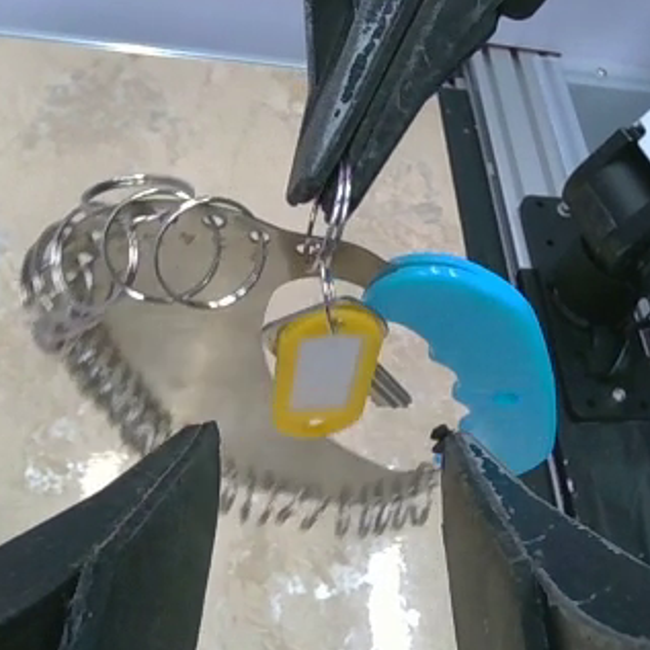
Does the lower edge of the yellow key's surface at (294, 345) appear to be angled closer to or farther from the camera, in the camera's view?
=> Farther
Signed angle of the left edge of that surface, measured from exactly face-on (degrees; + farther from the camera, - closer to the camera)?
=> -13
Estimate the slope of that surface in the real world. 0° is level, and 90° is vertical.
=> 69°
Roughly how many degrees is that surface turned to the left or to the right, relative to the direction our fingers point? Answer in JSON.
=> {"direction": "right", "degrees": 15}
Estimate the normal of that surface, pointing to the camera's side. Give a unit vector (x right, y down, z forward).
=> [0.21, 0.58, -0.78]
